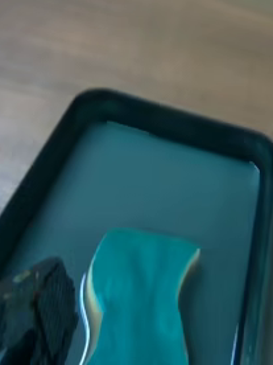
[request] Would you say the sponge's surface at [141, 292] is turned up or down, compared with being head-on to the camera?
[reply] Up
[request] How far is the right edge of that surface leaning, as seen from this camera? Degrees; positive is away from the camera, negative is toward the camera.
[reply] 4
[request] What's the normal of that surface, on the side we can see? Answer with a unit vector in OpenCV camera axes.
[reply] [0.07, -0.54, -0.84]
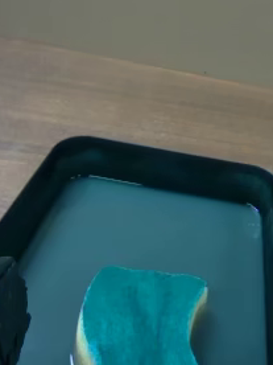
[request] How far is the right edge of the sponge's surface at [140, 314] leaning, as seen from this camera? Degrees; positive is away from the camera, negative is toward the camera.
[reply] 5
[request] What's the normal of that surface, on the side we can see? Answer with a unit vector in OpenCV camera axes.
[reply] [0.08, -0.77, -0.63]
